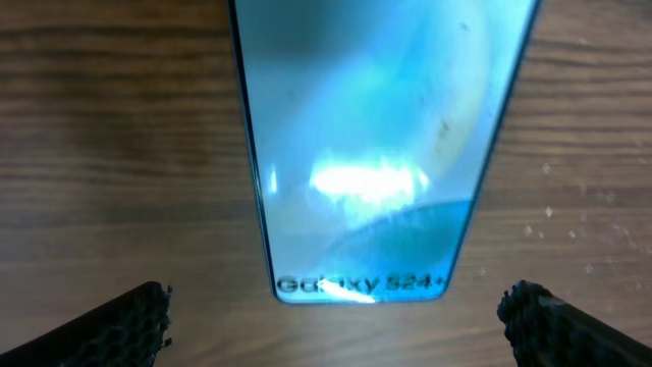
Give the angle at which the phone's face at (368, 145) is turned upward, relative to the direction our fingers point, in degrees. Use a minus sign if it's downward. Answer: -8
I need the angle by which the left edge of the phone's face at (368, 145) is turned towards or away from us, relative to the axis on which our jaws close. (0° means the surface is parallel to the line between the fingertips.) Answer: Towards by 1°.
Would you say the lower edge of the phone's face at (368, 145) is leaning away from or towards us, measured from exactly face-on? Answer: Away.
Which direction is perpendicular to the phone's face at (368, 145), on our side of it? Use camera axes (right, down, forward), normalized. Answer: (0.01, 0.56, -0.83)
